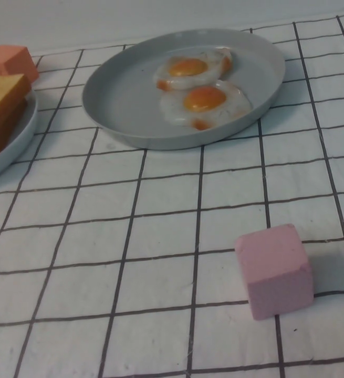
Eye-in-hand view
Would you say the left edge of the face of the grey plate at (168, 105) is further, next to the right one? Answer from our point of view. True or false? True
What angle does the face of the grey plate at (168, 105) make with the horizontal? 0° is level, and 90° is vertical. 5°
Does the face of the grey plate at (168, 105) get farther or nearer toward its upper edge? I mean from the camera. Farther
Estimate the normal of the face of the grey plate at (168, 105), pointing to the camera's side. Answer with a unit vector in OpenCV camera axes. x=-0.30, y=-0.70, z=-0.65
